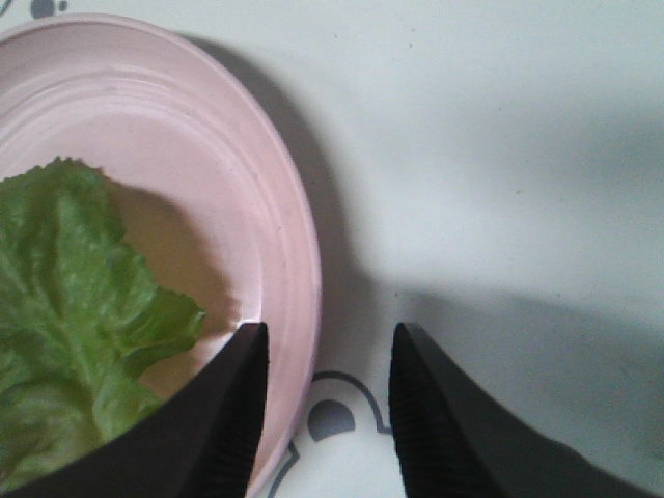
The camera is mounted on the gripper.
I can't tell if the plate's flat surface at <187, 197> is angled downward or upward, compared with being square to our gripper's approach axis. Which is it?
Upward
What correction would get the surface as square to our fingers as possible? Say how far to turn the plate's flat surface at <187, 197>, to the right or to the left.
Turn it to the right by 20 degrees
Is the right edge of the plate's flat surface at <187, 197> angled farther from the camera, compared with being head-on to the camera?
Nope
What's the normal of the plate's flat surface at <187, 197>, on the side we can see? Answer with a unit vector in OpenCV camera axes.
[-0.29, -0.03, -0.96]
